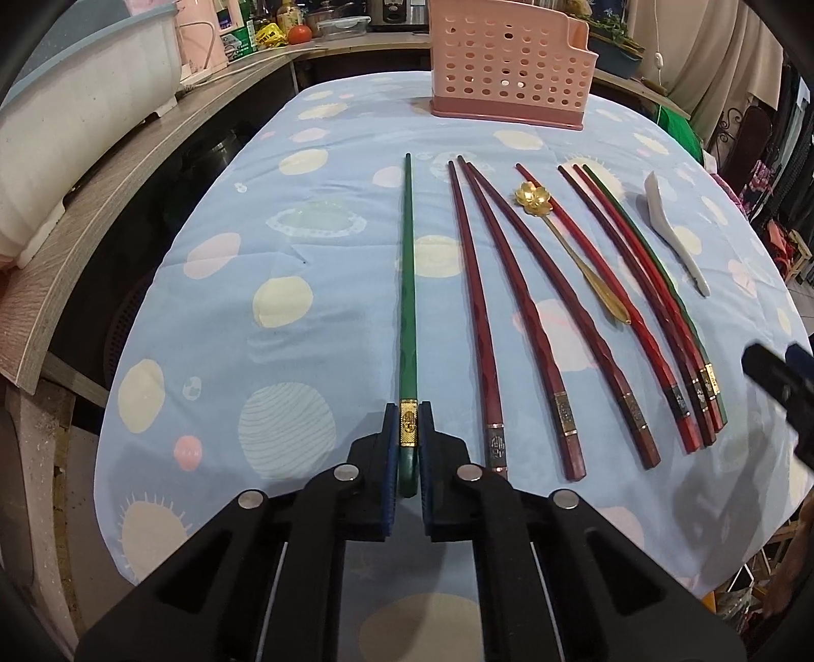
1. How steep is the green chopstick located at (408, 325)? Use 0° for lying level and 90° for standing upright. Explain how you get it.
Ends: upper (407, 153); lower (408, 497)
Axis, lower to upper (right, down, forward): [0.00, -0.86, 0.51]
Up: [-0.04, -0.49, -0.87]
Result: 1 degree
